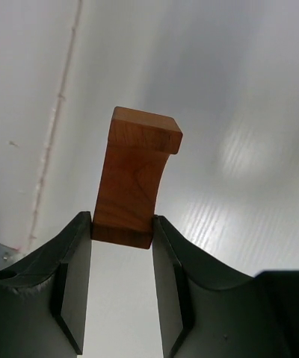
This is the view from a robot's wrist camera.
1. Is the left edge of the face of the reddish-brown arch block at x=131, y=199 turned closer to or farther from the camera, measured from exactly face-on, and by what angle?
0°
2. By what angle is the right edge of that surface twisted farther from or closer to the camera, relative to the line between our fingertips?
Closer by 1°
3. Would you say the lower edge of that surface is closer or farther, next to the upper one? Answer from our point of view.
Farther
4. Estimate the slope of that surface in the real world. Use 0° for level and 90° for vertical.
14°
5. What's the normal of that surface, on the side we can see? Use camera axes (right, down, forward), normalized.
[0.07, 0.16, -0.99]
